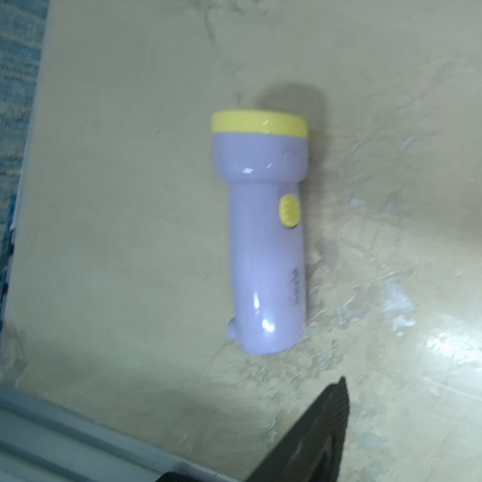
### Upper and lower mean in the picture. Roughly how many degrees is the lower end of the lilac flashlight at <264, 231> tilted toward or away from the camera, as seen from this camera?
10 degrees away

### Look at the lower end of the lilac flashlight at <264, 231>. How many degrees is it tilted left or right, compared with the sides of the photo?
3 degrees right

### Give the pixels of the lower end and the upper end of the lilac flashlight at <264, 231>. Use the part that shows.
<271, 353> and <258, 110>

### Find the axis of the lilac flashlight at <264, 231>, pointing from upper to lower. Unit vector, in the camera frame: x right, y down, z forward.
[0.07, 0.98, 0.18]

